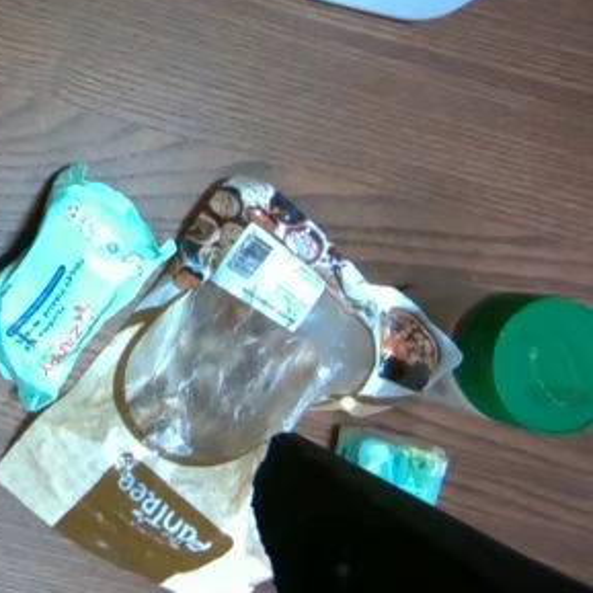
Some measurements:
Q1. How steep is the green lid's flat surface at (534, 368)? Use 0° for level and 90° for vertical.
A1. 2°

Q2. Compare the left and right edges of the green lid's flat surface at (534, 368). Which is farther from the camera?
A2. The right edge

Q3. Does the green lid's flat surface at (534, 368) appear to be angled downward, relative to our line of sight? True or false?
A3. True

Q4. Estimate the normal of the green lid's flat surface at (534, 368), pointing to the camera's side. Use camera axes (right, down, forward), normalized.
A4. (0.52, 0.09, -0.85)

